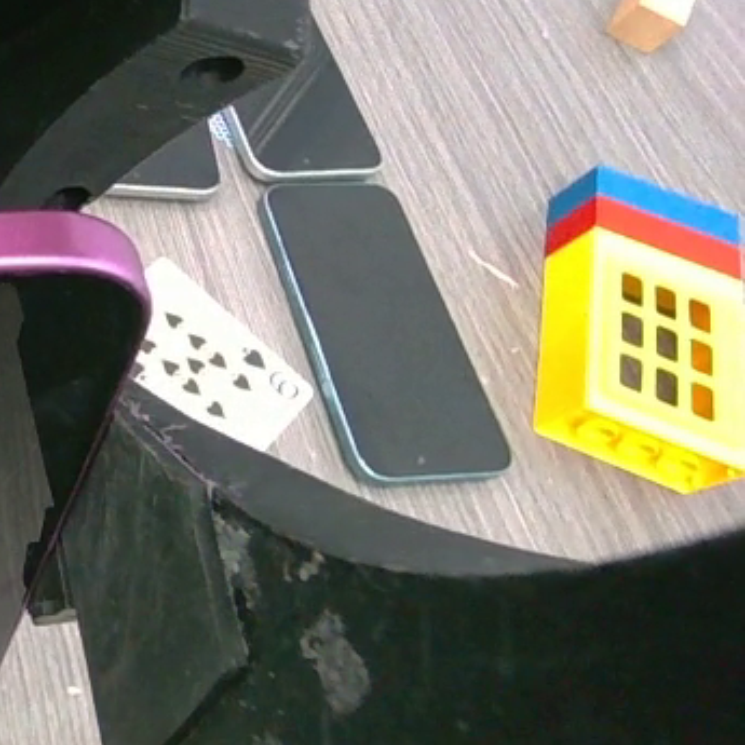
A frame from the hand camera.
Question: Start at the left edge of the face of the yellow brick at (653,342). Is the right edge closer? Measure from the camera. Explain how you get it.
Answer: Normal (right, down, forward): [0.50, -0.40, -0.77]
Result: nope

